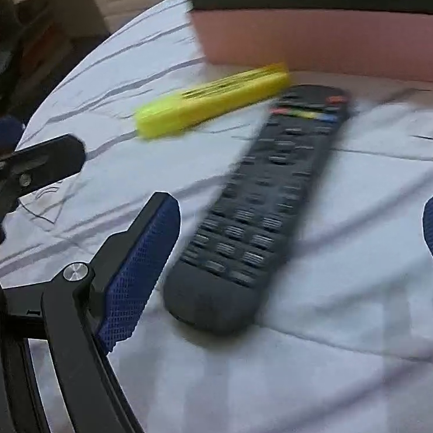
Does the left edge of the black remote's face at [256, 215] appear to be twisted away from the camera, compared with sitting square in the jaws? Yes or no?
yes
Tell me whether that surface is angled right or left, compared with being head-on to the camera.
left
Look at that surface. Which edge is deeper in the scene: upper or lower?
the upper edge
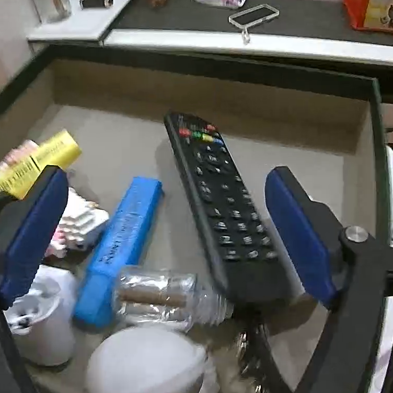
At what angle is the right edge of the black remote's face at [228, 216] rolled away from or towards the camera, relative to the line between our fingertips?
away from the camera by 12 degrees
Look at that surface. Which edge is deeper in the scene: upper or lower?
the upper edge
